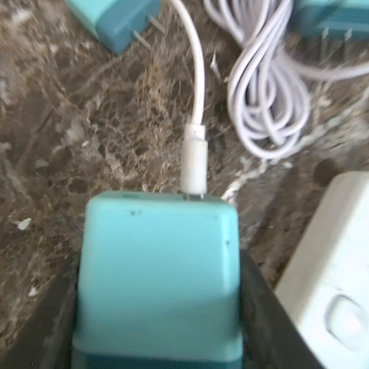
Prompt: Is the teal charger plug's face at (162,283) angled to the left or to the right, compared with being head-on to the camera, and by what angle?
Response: 0°

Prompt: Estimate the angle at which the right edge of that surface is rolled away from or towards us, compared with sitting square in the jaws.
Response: 2° towards us

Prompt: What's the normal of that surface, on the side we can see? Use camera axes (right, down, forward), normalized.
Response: [0.07, 0.03, -1.00]

